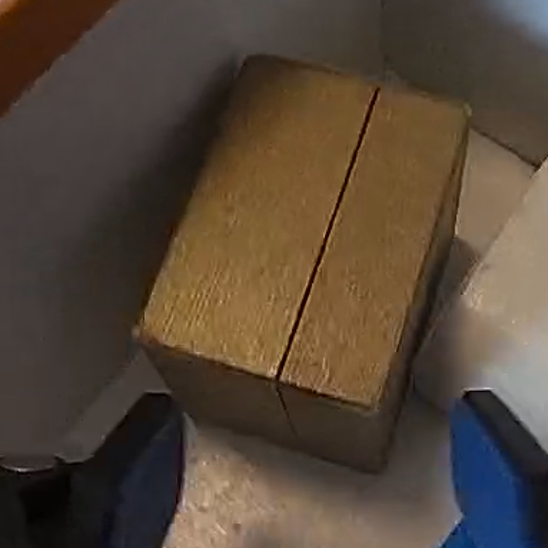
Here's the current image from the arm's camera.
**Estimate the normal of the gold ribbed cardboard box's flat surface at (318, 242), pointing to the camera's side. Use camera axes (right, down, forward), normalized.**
(-0.06, -0.37, -0.93)

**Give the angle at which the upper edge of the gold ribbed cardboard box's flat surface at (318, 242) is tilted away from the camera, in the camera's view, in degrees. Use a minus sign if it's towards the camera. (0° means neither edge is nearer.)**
24

